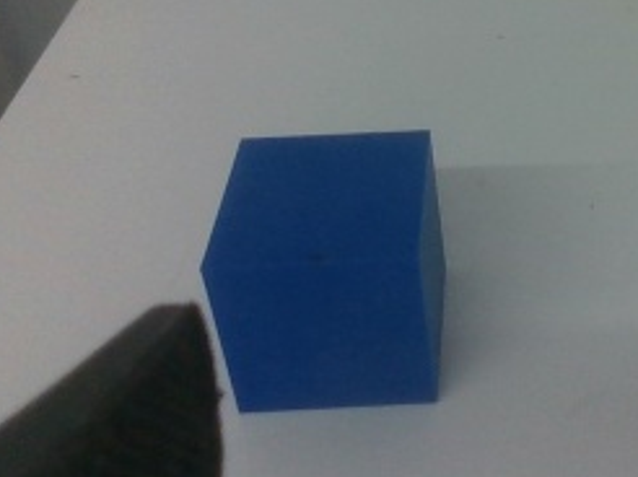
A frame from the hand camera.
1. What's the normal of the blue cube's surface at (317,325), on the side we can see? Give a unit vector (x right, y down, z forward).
(-0.08, 0.68, -0.73)
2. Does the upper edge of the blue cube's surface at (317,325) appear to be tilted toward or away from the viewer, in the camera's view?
toward the viewer
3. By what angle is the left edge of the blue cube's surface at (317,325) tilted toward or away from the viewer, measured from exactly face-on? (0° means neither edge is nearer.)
6 degrees away from the viewer
